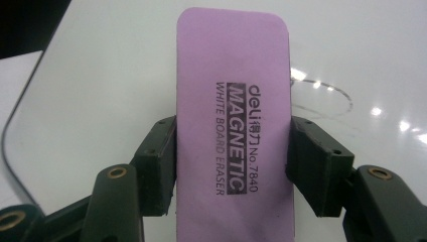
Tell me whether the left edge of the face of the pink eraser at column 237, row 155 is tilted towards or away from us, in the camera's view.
Towards
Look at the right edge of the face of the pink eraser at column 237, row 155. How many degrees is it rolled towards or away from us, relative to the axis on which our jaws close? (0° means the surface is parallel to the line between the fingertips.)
6 degrees away
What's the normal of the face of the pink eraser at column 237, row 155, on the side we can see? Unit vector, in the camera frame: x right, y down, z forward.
[0.12, -0.03, -0.99]
